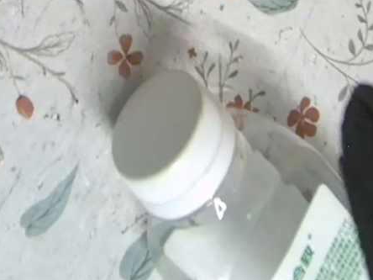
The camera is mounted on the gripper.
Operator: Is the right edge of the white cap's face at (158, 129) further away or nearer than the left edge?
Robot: nearer
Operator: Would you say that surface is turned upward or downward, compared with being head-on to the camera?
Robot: up
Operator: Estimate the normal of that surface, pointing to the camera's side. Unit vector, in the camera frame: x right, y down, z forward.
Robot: [-0.56, -0.52, -0.65]
